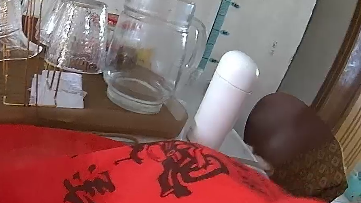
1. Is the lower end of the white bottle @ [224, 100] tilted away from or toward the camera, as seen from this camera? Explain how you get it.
Ends: lower [201, 148]; upper [244, 52]
Axis, upper to lower (right, down, forward): x=-0.36, y=0.86, z=0.35
Result: away
